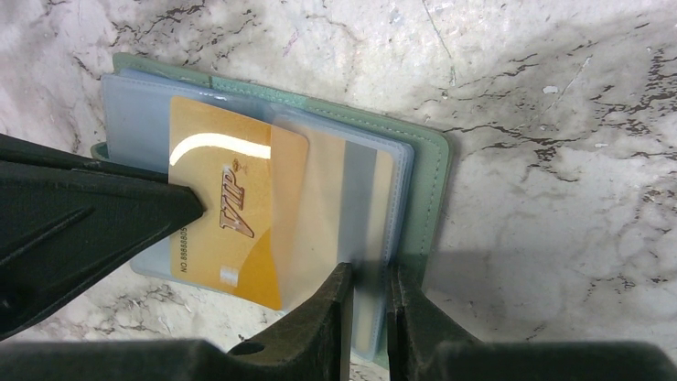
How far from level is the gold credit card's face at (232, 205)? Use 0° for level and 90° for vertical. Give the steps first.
Normal (right, down, forward): [-0.33, 0.31, -0.89]
Up: [-0.54, 0.28, -0.79]
Result: 14°

